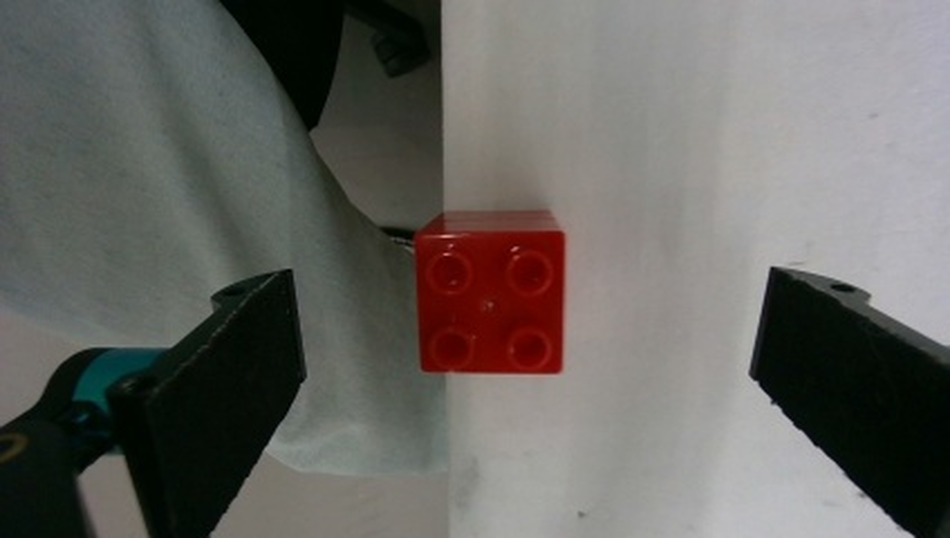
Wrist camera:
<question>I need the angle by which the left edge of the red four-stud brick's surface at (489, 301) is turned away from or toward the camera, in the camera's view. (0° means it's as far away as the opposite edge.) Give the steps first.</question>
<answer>Normal (right, down, forward): x=-0.03, y=0.23, z=-0.97
Result: 0 deg</answer>
